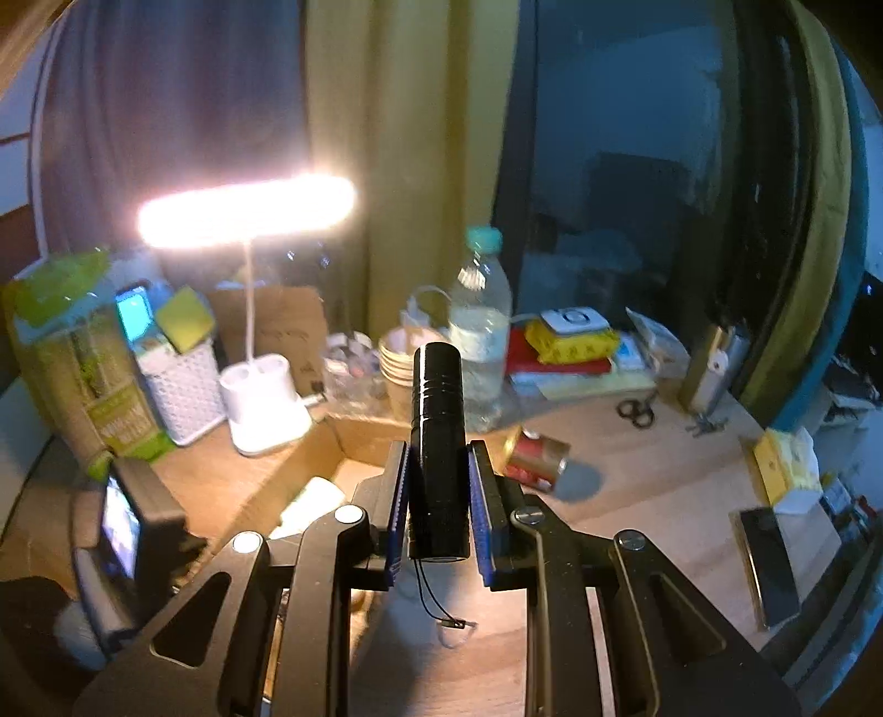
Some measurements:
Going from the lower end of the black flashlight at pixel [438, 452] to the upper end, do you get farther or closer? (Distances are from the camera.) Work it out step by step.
Ends: upper [437, 342]; lower [439, 561]
Axis, lower to upper (right, down, forward): [-0.01, -0.80, 0.60]
Result: Farther.
